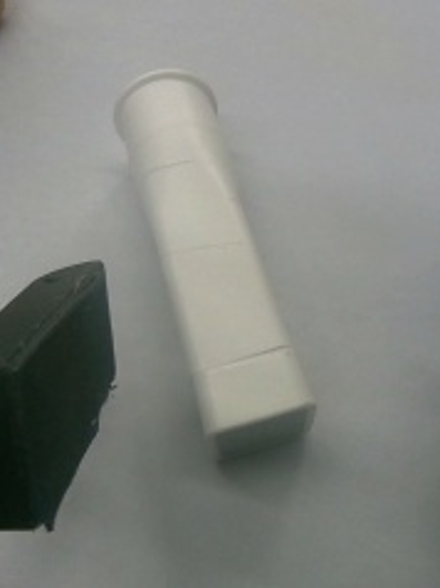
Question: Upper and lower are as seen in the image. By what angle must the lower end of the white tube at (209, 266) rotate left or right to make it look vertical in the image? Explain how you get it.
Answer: Ends: lower (267, 447); upper (148, 73)
Result: turn it left by 18°

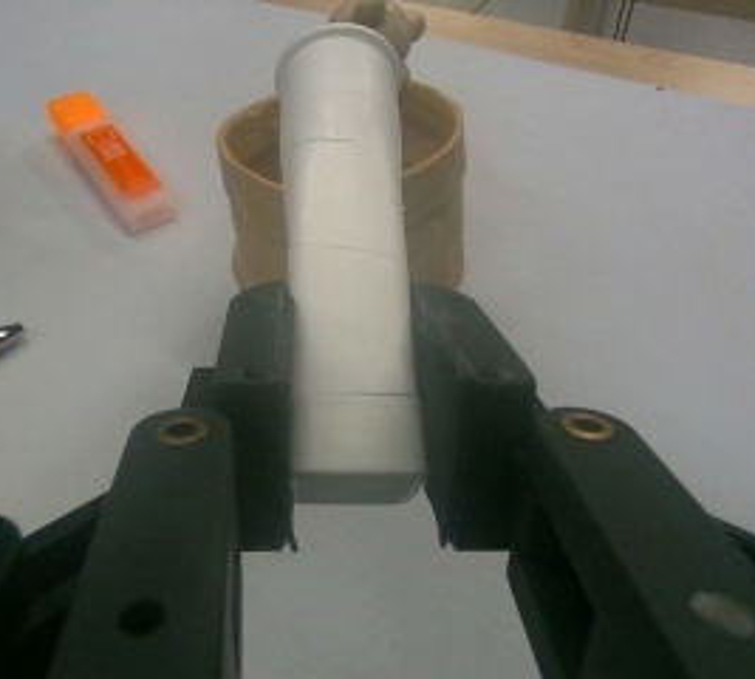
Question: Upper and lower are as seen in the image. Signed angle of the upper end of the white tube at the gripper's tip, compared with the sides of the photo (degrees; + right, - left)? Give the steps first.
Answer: Ends: upper (331, 24); lower (363, 503)
Result: -4

